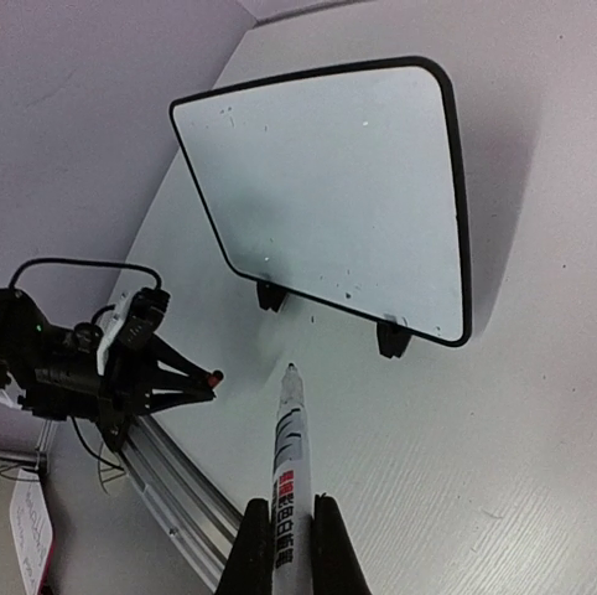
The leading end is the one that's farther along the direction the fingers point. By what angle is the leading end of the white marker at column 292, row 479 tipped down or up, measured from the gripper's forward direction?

down by 8 degrees

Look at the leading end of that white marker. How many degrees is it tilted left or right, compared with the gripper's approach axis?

0 degrees

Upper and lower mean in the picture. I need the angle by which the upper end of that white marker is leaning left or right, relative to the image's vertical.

0 degrees

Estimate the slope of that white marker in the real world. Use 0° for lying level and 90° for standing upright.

36 degrees

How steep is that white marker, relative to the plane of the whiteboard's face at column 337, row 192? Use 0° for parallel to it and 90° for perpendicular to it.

40 degrees

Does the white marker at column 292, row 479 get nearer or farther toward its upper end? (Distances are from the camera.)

farther

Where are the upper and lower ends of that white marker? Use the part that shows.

column 292, row 365 and column 293, row 594

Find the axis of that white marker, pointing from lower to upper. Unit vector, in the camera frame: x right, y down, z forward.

x=-0.02, y=-0.32, z=0.95

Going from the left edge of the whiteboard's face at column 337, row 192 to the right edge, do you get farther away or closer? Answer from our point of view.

closer

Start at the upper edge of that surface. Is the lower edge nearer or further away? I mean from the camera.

further away

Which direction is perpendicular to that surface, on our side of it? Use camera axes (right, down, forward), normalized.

x=-0.66, y=0.56, z=-0.50

